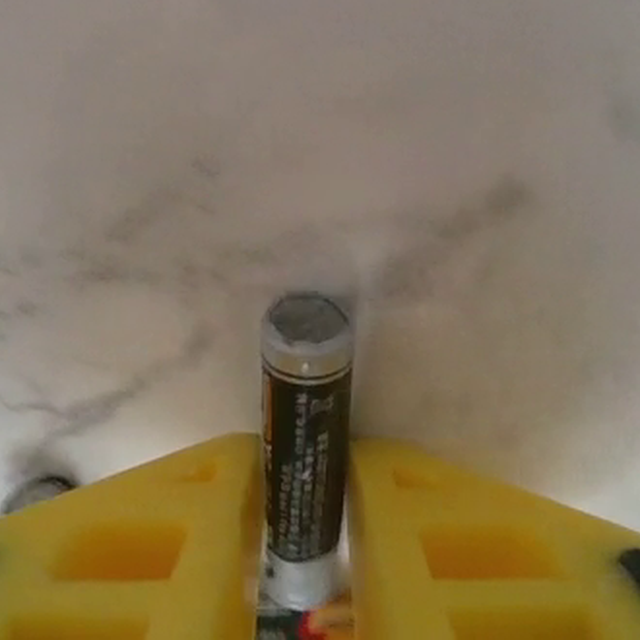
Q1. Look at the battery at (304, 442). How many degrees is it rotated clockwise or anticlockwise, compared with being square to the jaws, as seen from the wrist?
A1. Clockwise by 1°.

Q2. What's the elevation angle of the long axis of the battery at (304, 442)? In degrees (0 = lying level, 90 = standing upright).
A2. 3°.

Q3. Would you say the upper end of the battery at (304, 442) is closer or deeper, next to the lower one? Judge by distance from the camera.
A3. Closer.

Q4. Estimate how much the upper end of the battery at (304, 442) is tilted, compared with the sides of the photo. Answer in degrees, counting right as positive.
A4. 2

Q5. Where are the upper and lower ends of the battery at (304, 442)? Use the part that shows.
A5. (308, 293) and (299, 609)

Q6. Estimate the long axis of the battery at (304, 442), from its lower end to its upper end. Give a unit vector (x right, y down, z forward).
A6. [0.03, -0.80, -0.59]

